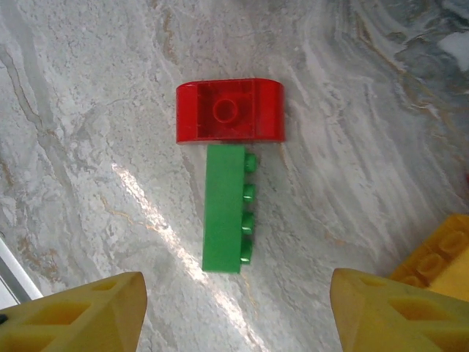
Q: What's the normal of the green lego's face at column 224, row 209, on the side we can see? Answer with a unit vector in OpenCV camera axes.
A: x=-0.12, y=-0.01, z=-0.99
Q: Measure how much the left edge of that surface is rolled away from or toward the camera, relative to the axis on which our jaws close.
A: 6 degrees away.
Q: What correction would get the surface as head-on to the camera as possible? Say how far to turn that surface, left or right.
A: Turn it 9 degrees right.
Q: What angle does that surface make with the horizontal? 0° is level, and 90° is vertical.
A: 1 degree.
